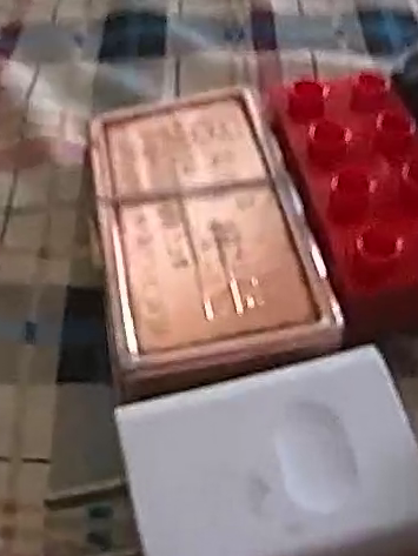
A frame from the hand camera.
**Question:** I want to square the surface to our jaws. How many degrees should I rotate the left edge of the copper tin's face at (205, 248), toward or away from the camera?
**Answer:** Turn it toward the camera by 6 degrees

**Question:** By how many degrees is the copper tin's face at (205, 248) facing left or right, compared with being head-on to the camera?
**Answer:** Left by 5 degrees

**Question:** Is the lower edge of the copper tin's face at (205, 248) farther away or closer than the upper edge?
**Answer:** Closer

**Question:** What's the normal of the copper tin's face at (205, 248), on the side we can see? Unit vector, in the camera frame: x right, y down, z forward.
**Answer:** (-0.07, -0.60, -0.80)

